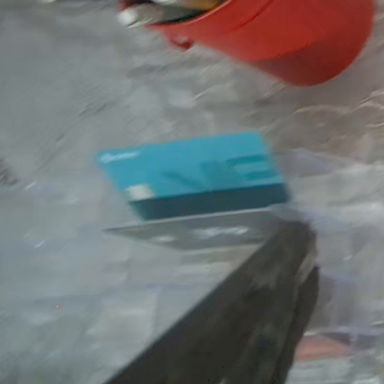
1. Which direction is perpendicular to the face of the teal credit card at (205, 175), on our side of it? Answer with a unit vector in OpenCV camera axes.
(-0.53, 0.63, -0.57)
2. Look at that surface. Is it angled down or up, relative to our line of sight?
down
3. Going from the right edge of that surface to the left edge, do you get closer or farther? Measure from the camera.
farther
